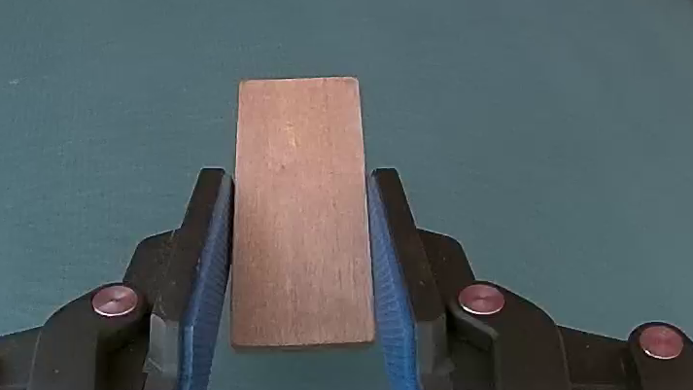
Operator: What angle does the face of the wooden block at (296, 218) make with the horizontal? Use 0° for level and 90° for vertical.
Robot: 15 degrees
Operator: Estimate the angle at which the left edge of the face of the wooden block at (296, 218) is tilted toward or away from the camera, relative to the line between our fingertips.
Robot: 1 degree toward the camera
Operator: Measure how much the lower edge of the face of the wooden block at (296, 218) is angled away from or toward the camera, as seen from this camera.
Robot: 19 degrees toward the camera
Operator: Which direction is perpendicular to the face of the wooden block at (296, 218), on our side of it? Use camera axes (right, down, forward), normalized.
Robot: x=0.09, y=-0.36, z=-0.93
